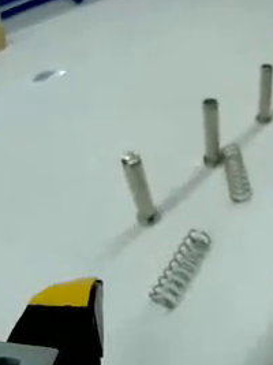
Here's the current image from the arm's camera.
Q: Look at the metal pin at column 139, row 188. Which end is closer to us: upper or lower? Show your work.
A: Ends: upper column 128, row 152; lower column 150, row 224
Axis, lower to upper (right, down, forward): x=-0.21, y=-0.69, z=-0.69
Result: The upper end.
